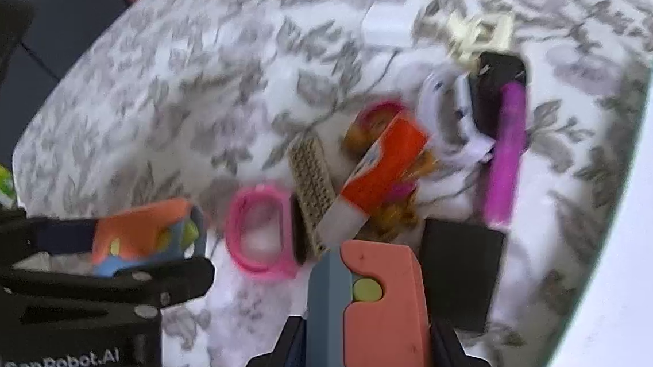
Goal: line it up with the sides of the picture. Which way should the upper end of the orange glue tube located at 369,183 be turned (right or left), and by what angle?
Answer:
turn it 36° left
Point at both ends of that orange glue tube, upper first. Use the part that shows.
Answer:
416,120 and 324,247
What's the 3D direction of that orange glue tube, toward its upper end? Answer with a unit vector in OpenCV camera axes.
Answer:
[0.57, -0.82, -0.06]
